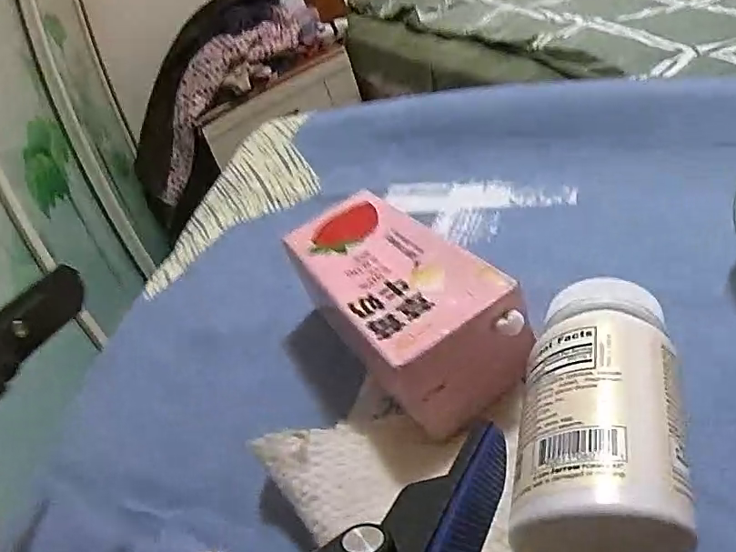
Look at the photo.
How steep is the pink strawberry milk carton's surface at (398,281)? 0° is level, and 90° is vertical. 5°
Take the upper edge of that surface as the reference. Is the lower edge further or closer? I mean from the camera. closer
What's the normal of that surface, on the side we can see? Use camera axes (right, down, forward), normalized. [-0.34, -0.78, -0.52]
